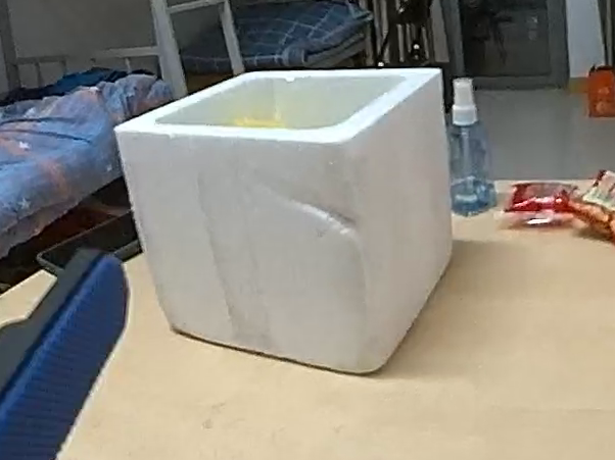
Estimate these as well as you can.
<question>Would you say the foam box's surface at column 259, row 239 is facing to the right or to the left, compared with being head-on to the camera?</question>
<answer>left</answer>
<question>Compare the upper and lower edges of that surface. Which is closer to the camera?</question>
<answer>upper</answer>
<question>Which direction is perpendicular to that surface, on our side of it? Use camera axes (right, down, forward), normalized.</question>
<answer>(-0.47, 0.44, -0.77)</answer>
